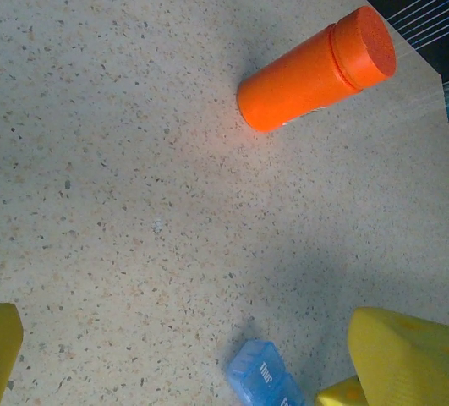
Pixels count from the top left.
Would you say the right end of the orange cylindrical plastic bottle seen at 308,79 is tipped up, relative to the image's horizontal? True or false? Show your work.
Ends: right 390,38; left 241,113
Result: true

